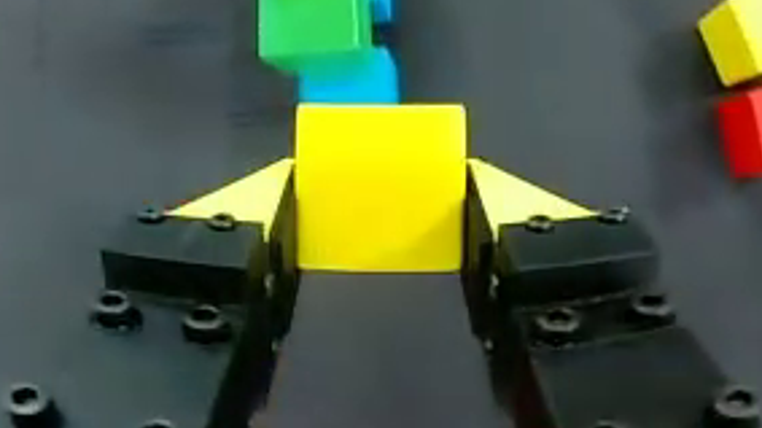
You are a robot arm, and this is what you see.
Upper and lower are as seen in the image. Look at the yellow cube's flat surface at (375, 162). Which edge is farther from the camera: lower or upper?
the upper edge
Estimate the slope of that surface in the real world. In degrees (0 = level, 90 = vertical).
20°
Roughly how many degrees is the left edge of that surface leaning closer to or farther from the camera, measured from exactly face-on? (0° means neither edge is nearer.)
2° farther from the camera
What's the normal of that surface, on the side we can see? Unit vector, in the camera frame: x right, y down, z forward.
(-0.03, -0.26, -0.97)
